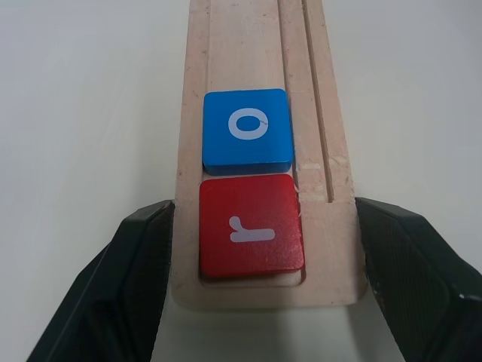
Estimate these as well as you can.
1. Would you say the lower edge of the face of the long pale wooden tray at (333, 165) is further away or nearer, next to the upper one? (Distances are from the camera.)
nearer
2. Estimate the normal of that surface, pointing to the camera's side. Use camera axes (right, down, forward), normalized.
(-0.03, -0.39, -0.92)
